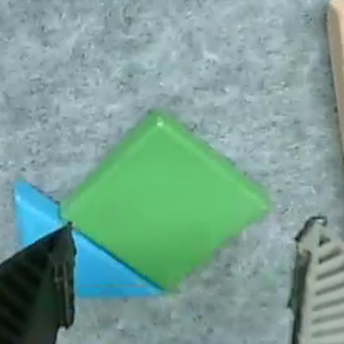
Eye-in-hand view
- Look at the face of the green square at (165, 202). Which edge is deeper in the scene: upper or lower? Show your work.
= Normal (right, down, forward): x=0.09, y=0.56, z=-0.82
Result: lower
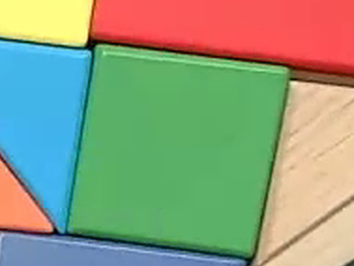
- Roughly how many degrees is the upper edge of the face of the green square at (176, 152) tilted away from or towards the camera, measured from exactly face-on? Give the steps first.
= Normal (right, down, forward): x=0.21, y=0.02, z=-0.98
Result: towards by 3 degrees
